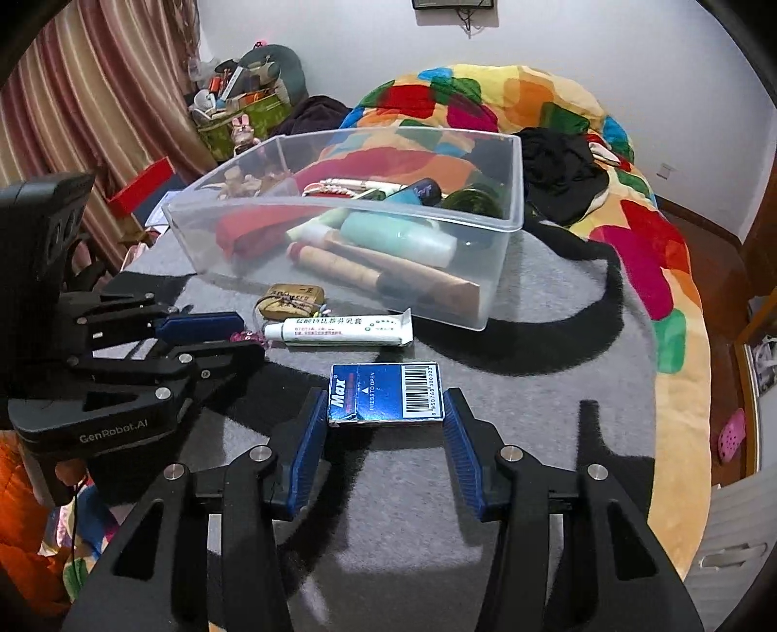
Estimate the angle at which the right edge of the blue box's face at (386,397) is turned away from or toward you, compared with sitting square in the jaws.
2 degrees toward
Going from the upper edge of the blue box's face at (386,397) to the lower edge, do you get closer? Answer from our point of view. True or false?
True
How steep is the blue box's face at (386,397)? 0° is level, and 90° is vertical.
5 degrees
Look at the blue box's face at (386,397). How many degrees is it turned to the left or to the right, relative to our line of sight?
1 degree left
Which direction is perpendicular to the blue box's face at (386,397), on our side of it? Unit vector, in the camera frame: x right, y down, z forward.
x=-0.01, y=-0.66, z=-0.76
